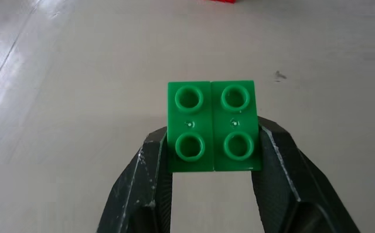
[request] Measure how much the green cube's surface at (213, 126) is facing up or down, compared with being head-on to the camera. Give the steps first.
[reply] Normal (right, down, forward): [-0.05, -0.19, -0.98]
Result: up by 8 degrees
